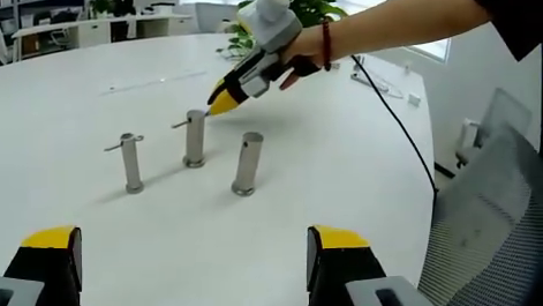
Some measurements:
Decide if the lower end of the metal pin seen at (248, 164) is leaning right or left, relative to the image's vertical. Left
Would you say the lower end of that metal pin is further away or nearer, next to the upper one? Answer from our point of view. Further away
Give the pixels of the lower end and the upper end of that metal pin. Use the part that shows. (241, 195) and (253, 132)
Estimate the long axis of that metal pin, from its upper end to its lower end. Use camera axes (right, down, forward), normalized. [-0.19, 0.81, 0.56]
